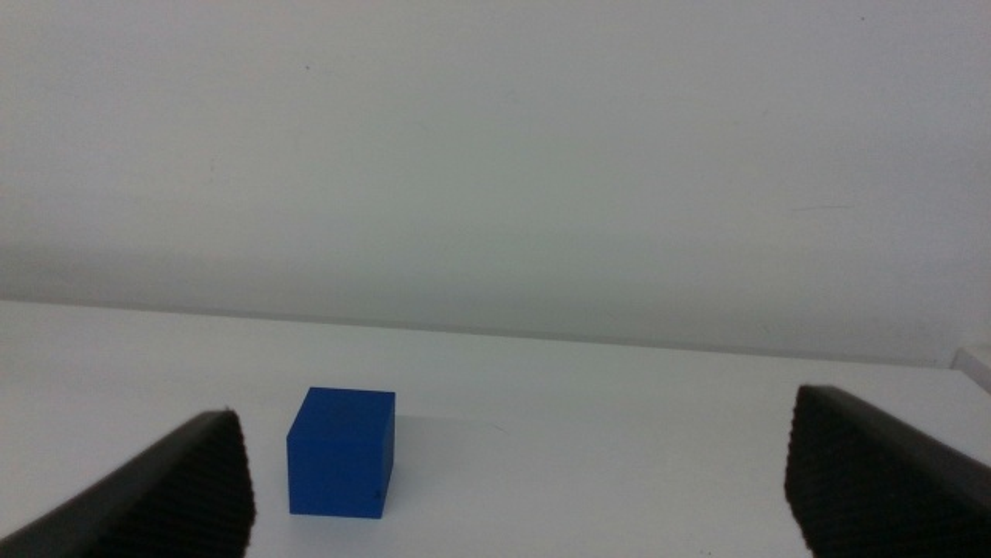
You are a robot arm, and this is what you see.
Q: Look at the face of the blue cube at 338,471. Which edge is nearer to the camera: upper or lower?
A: The upper edge
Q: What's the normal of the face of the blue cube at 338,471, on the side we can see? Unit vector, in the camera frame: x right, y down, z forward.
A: [0.03, 0.40, -0.92]
